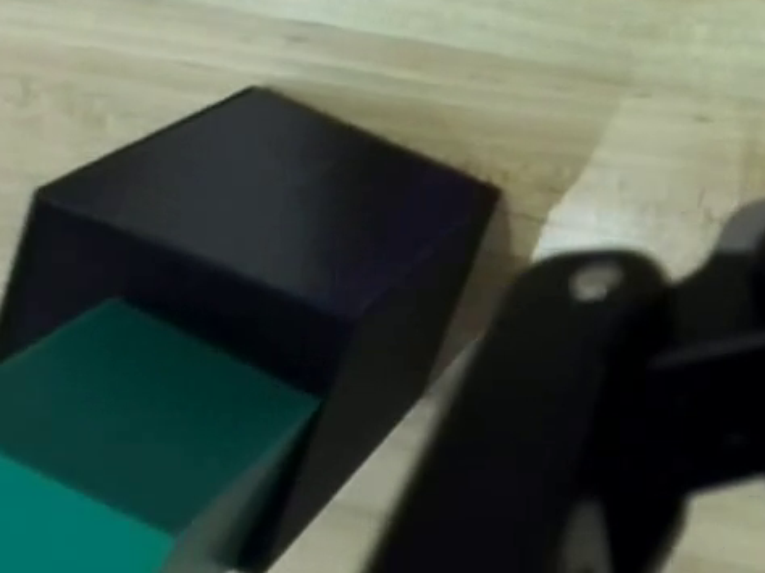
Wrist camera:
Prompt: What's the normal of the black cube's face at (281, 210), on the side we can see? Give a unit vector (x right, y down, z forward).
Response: [0.22, -0.79, -0.57]

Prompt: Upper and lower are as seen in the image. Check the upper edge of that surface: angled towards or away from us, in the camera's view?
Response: away

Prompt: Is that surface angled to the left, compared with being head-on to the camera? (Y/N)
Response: N

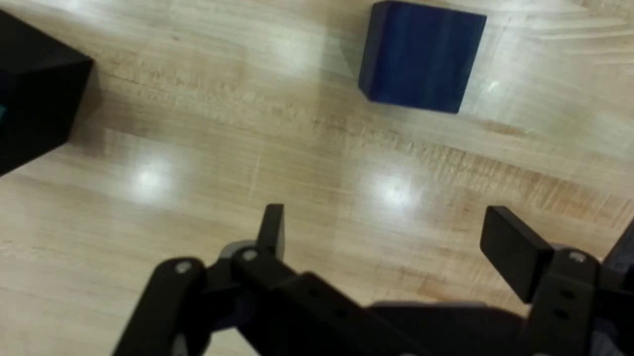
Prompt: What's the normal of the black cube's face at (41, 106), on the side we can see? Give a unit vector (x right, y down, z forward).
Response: [0.86, 0.46, 0.22]

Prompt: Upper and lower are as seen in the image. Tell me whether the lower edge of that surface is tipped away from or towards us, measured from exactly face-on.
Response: away

